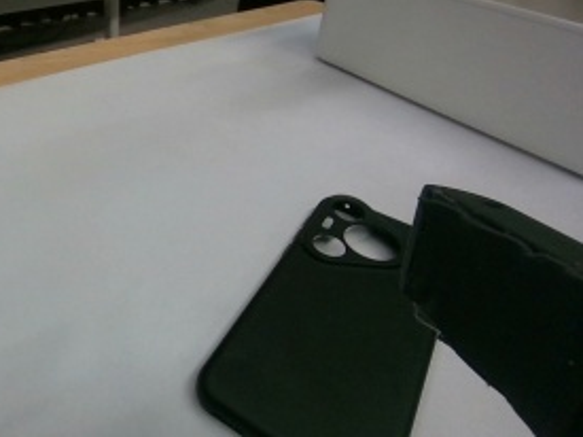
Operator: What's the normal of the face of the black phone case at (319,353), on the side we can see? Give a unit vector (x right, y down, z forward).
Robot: (0.25, -0.74, -0.63)
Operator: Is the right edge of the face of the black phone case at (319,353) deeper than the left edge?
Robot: Yep
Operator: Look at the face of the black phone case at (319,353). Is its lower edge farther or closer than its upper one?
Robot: Closer
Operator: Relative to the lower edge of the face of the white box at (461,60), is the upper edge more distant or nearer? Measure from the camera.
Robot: Nearer
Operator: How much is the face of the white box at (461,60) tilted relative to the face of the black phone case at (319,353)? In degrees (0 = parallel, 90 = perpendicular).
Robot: 86°
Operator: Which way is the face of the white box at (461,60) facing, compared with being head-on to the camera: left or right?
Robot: Left
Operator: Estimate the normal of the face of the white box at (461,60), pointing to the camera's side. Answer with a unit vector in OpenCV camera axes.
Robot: (-0.67, 0.40, -0.62)
